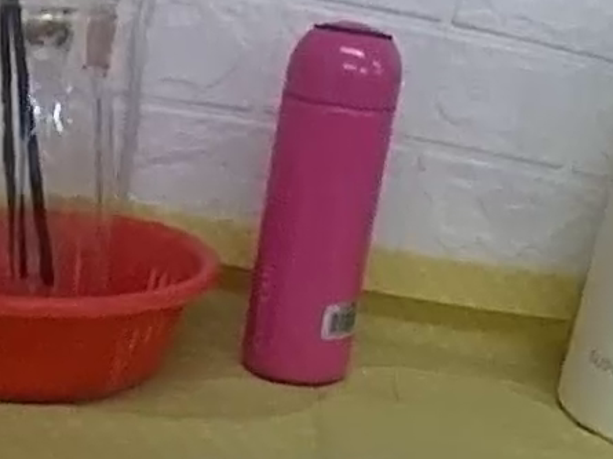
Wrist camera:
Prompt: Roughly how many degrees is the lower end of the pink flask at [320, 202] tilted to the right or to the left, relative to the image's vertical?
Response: 11° to the left

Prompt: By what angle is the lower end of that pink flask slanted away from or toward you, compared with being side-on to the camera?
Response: 9° away from me

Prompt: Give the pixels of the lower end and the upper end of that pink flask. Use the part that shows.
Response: [289, 383] and [357, 23]

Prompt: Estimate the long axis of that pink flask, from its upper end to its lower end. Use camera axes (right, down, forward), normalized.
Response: x=-0.16, y=0.97, z=0.19

